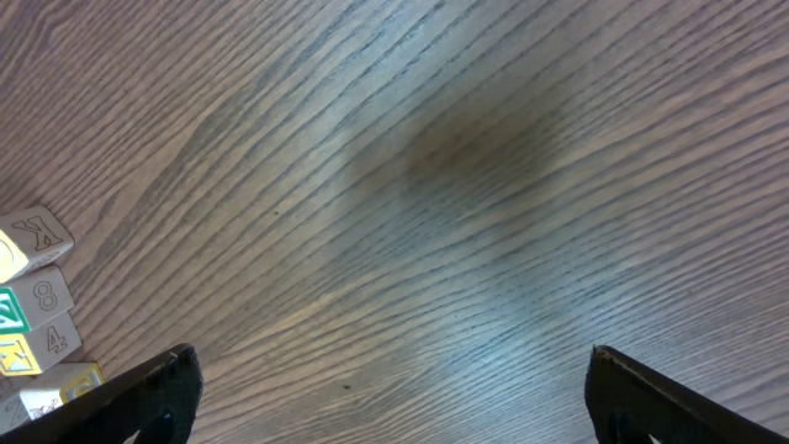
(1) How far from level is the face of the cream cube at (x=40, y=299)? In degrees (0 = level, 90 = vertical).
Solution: 87 deg
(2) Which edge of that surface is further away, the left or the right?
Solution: right
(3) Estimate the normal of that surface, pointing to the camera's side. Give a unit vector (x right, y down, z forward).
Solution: x=0.97, y=-0.10, z=-0.21
